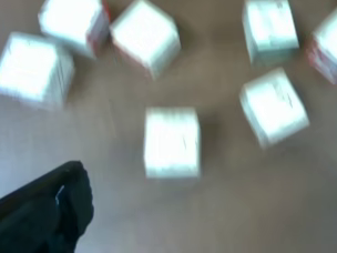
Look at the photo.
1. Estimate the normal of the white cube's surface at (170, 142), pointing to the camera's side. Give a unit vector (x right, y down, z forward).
(-0.12, -0.13, -0.98)
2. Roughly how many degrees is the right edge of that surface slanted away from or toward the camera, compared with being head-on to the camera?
toward by 7 degrees
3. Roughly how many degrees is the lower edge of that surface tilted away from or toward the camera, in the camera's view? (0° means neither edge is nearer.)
toward by 5 degrees
